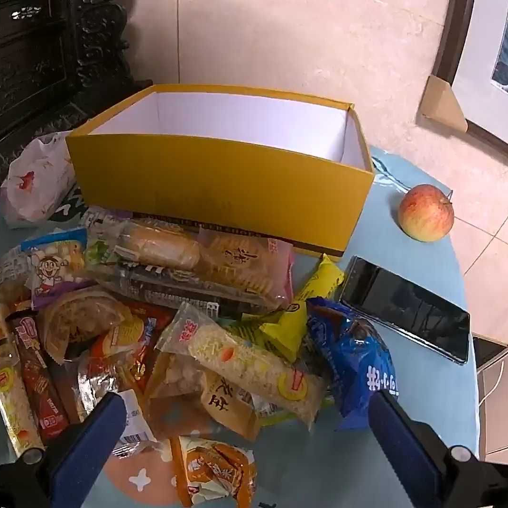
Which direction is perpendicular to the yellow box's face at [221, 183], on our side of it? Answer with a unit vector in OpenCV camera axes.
x=-0.22, y=0.71, z=-0.67
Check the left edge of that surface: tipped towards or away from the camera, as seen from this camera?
Away from the camera
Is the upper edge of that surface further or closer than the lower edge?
Closer
